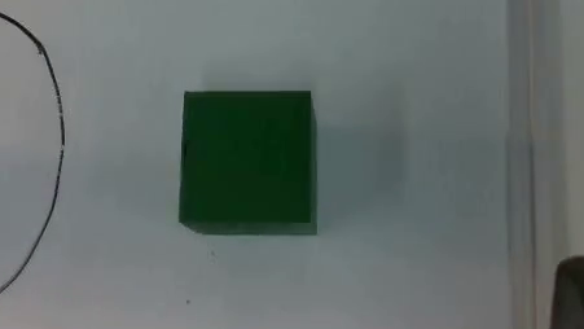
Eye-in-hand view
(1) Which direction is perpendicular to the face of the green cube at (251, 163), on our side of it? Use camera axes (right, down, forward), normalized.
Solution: (-0.08, -0.21, -0.98)
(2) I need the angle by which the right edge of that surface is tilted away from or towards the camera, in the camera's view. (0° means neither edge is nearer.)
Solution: 8 degrees towards the camera.
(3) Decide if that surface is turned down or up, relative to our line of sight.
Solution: Up.
